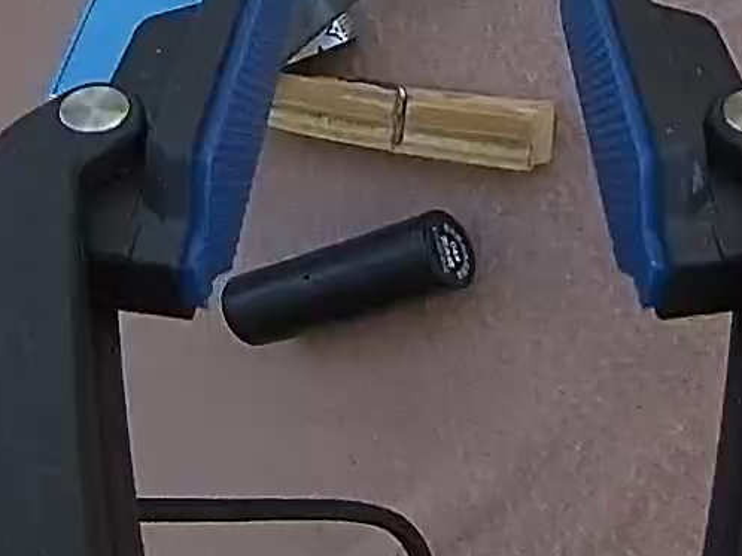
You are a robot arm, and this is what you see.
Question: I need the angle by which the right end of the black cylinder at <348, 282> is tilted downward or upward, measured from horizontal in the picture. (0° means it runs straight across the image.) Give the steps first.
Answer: Ends: right <469, 237>; left <224, 319>
Result: Up by 18 degrees

